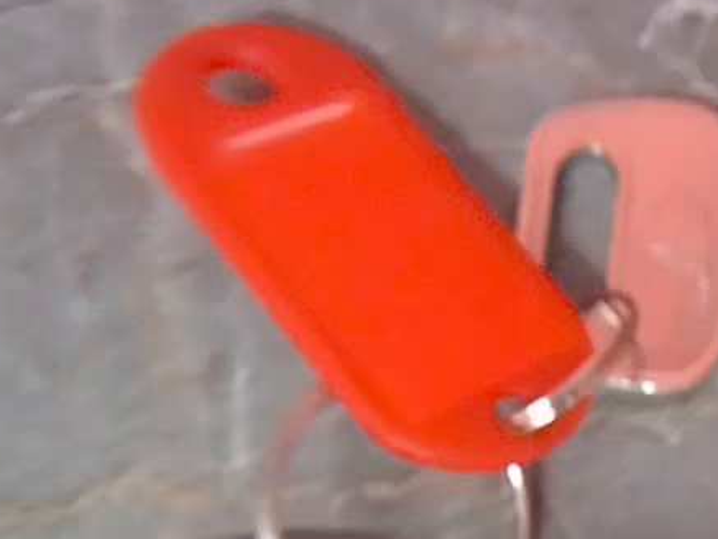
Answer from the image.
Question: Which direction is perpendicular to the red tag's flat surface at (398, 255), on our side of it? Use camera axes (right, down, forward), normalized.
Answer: (-0.17, -0.53, -0.83)

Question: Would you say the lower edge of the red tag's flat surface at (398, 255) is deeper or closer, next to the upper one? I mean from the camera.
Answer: Closer.

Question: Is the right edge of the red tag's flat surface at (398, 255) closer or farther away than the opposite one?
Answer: Closer.

